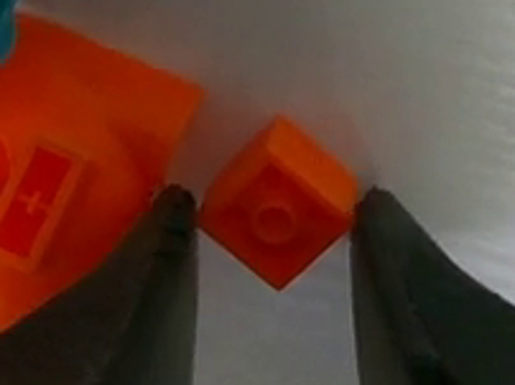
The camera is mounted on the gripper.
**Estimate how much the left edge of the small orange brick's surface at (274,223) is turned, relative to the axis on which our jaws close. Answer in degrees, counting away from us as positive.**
5

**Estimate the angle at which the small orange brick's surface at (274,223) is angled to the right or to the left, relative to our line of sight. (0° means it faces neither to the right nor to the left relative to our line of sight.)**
To the left by 6 deg.

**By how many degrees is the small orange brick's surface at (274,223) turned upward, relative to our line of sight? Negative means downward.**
-29

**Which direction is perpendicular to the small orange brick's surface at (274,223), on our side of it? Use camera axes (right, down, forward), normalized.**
[-0.11, 0.46, -0.88]

